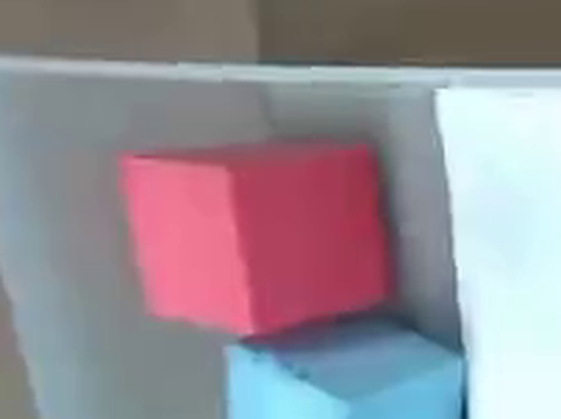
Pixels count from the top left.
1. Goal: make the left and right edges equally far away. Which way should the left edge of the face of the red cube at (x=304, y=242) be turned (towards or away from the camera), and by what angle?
Turn it 36 degrees away from the camera
